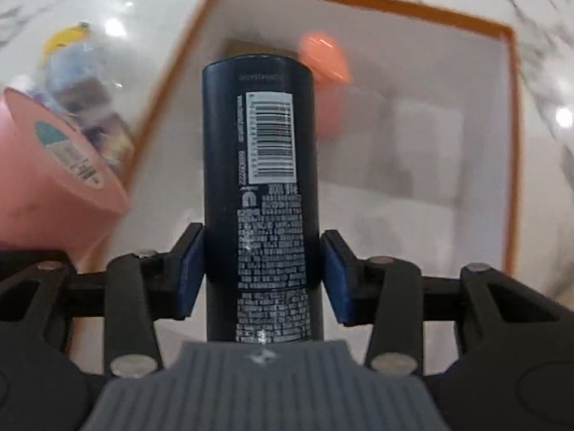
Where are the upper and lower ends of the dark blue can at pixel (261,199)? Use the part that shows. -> (258,54) and (264,343)
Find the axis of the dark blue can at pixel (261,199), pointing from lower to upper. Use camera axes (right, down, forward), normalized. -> (-0.03, -1.00, 0.02)
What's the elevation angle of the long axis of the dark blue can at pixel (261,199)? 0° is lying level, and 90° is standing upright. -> 17°
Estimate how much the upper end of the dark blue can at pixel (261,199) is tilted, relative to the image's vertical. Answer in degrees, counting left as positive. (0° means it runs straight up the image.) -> 1
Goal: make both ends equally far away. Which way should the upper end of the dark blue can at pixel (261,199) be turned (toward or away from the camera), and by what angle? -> turn it 4° toward the camera
